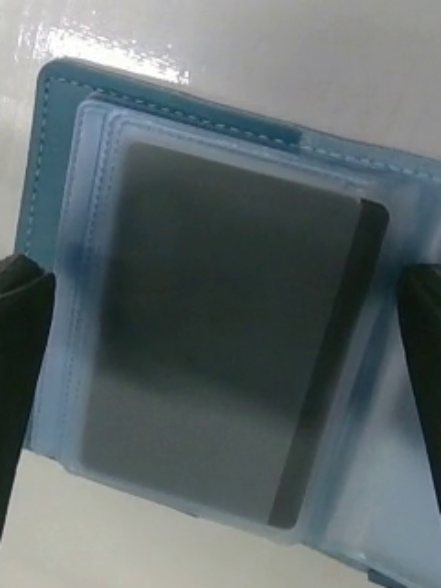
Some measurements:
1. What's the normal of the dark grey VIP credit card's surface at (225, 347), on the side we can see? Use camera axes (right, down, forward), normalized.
x=-0.26, y=0.42, z=-0.87
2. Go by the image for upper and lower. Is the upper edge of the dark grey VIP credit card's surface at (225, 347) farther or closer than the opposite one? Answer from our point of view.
closer
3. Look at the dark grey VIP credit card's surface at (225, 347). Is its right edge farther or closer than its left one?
closer
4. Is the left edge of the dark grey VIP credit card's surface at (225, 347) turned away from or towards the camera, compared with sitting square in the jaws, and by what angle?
away by 14 deg
